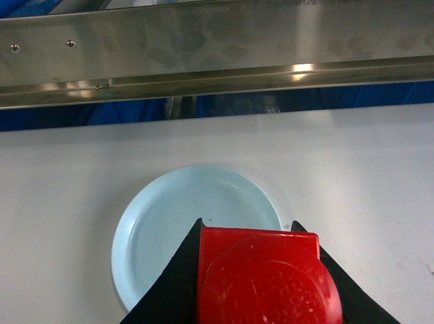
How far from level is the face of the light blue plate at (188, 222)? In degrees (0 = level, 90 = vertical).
3 degrees
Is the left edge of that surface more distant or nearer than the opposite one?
more distant
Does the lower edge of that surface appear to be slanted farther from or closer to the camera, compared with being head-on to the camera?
closer
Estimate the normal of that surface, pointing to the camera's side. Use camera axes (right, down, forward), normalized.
(-0.07, -0.52, -0.85)
